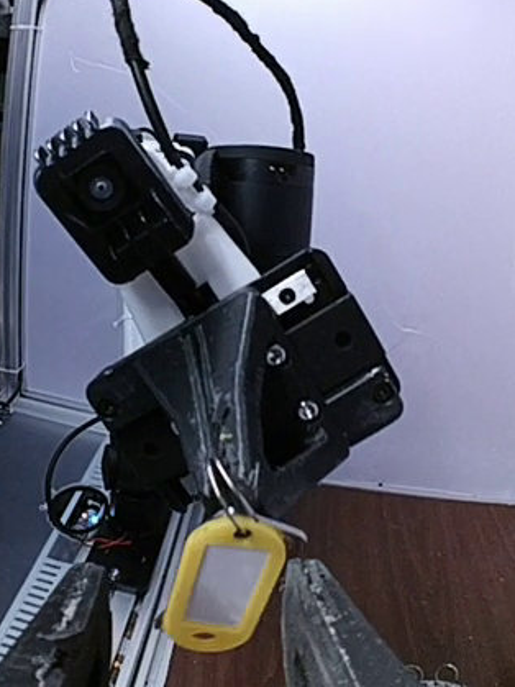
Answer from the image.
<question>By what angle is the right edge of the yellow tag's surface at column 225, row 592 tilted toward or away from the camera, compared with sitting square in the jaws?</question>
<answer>toward by 3 degrees</answer>
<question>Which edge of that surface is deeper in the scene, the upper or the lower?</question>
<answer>lower</answer>
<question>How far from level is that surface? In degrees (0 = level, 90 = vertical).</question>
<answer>76 degrees</answer>
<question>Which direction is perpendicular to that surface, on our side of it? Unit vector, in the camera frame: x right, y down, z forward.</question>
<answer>(0.06, 0.19, -0.98)</answer>
